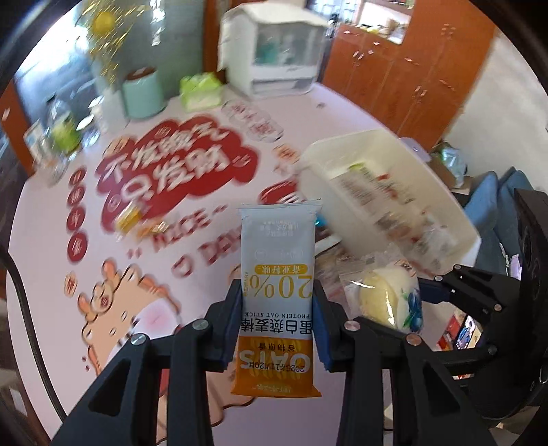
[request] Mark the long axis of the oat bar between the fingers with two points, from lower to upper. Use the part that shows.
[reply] [278, 399] and [273, 200]
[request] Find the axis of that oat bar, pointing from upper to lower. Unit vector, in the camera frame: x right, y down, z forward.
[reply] x=0.02, y=0.93, z=-0.37
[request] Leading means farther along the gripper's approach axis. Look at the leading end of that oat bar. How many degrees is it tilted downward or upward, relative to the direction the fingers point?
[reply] 55 degrees upward
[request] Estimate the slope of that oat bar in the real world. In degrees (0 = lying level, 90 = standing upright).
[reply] 10 degrees
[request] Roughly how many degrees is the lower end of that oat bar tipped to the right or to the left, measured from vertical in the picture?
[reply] 1 degree to the right
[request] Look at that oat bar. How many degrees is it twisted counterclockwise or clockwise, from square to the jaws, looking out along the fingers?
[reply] 2 degrees counterclockwise
